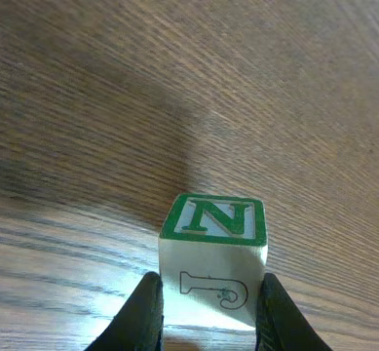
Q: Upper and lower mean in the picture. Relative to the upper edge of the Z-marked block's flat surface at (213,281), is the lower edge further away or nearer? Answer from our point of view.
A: further away
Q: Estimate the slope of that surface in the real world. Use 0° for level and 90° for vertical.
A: 35°
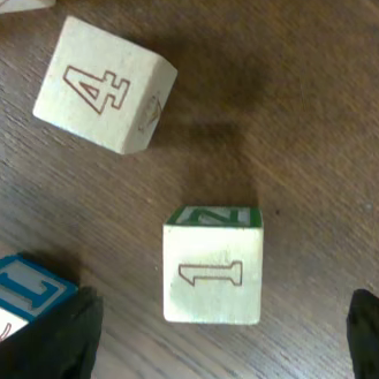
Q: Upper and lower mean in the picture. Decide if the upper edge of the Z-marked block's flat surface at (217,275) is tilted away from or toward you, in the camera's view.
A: toward me
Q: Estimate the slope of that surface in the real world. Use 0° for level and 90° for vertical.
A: 1°
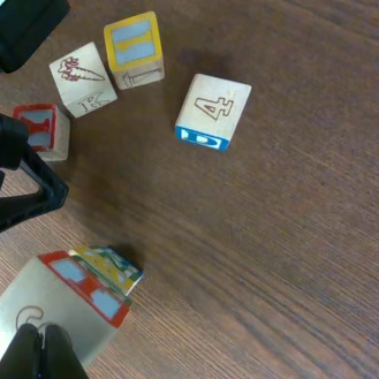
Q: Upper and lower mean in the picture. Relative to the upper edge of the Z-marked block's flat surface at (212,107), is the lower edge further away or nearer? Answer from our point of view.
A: nearer
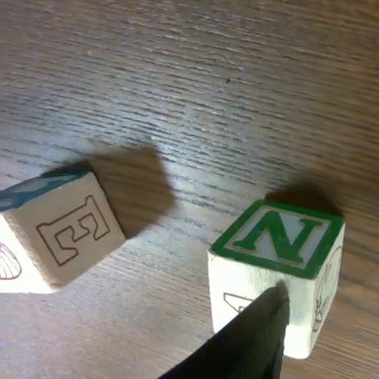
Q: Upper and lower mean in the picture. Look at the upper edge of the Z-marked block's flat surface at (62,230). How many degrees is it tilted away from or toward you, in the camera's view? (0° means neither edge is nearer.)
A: 1° away from me
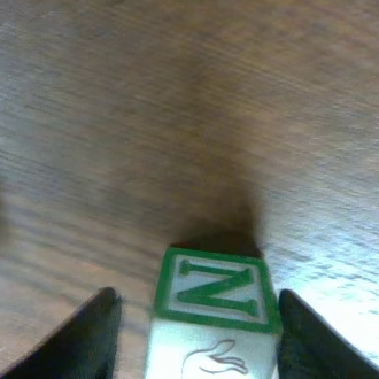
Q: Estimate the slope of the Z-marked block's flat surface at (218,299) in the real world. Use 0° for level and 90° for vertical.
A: 86°
